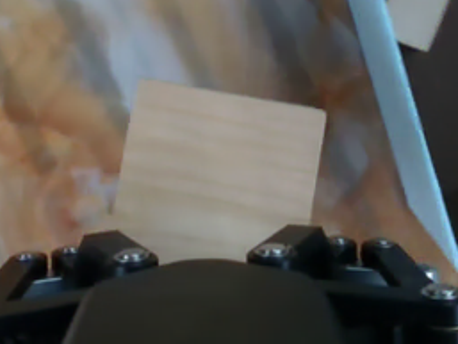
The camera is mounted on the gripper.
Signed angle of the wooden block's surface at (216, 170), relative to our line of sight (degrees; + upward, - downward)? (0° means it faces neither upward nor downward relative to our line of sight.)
5

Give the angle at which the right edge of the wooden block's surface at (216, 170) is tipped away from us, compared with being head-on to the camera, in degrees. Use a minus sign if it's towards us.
-7

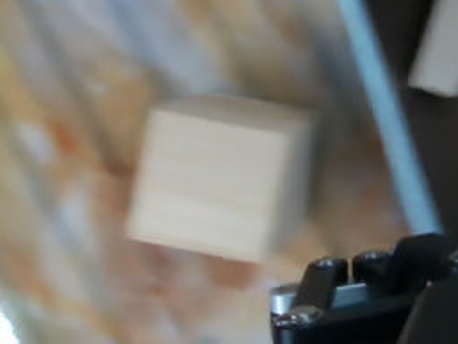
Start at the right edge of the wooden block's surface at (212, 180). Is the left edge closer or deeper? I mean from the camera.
deeper

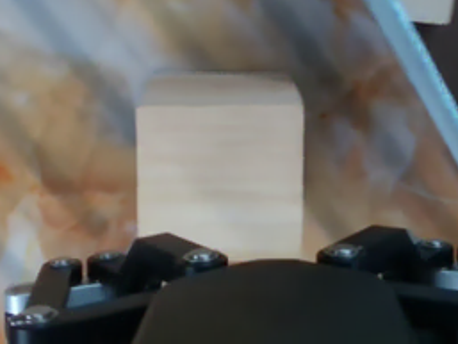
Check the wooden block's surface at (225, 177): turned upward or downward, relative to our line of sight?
down

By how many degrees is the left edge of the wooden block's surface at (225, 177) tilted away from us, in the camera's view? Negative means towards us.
0

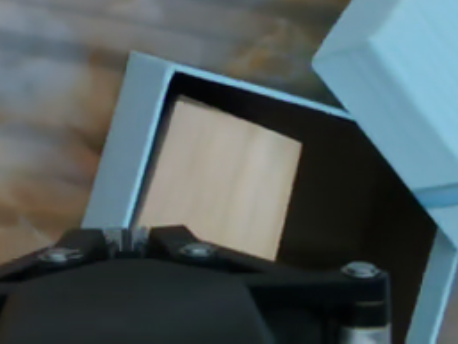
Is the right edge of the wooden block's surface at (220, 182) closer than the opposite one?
no

